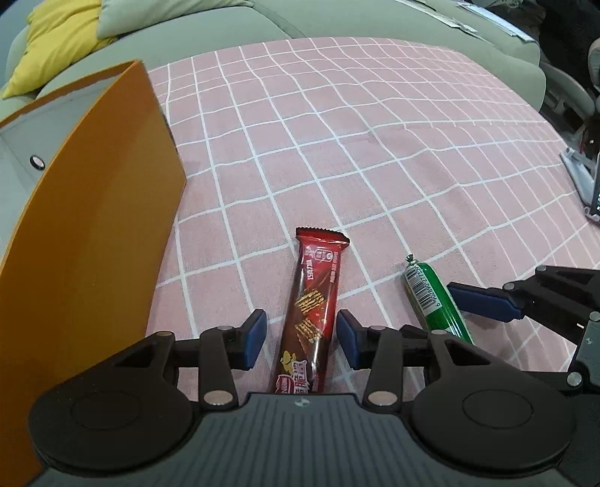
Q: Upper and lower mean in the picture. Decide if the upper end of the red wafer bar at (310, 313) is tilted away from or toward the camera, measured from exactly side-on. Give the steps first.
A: Ends: upper (324, 229); lower (295, 397)
Axis, lower to upper (right, down, forward): (0.18, -0.85, 0.49)
Result: away from the camera
